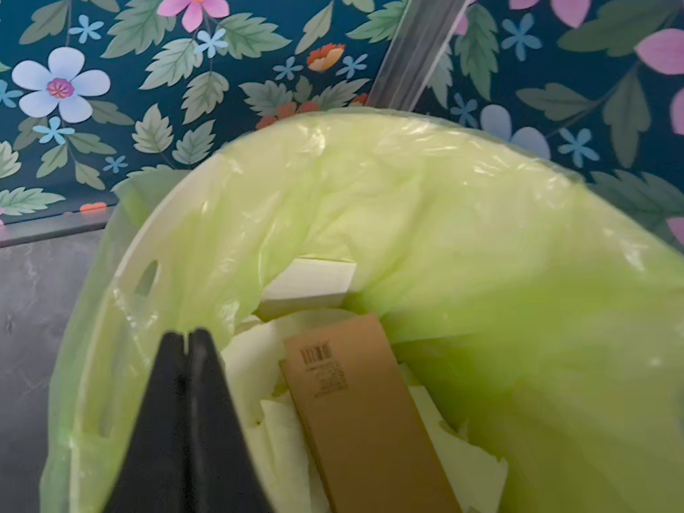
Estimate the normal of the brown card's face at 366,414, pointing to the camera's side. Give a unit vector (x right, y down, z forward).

[0.22, -0.40, -0.89]

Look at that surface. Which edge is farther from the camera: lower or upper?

The upper edge

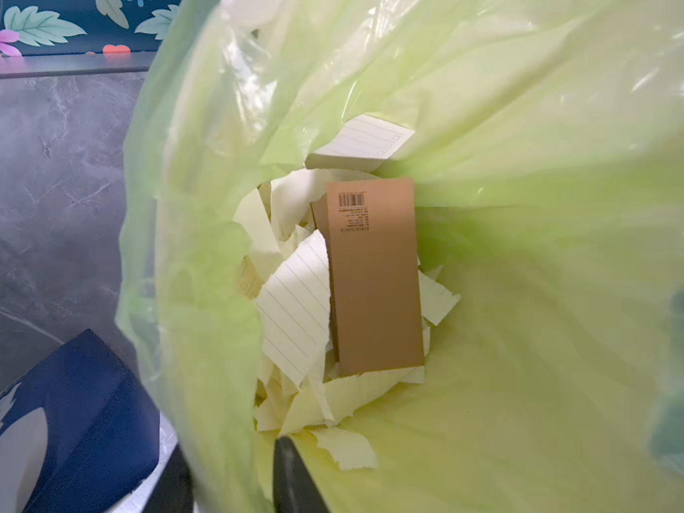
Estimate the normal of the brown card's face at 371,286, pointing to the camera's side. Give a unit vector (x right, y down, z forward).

[0.47, -0.07, -0.88]

